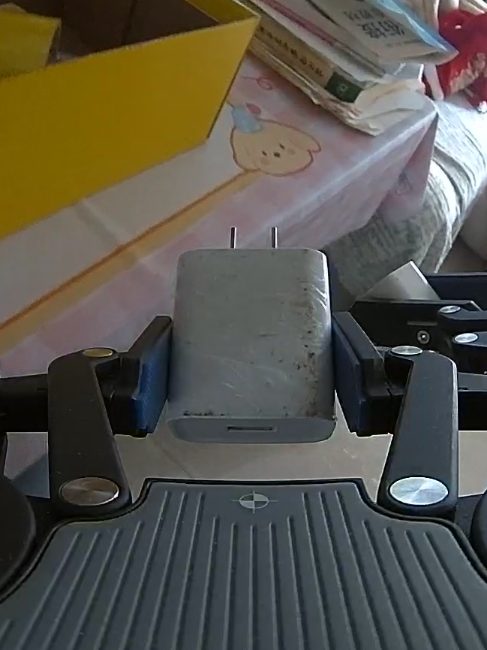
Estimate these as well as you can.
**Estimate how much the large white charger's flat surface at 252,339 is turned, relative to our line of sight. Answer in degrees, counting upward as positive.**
23

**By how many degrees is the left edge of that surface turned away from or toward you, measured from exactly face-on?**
Away by 4°

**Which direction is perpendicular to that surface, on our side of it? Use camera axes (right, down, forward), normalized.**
[-0.08, -0.41, -0.91]

